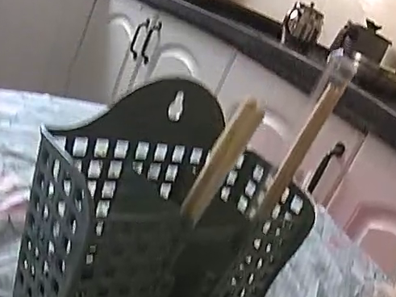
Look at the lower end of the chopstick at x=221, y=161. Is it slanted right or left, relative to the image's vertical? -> left
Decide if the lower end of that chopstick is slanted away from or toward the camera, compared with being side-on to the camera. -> away
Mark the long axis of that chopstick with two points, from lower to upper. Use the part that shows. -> x=185, y=221 and x=257, y=100
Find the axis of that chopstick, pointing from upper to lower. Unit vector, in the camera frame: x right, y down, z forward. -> [-0.32, 0.62, 0.71]
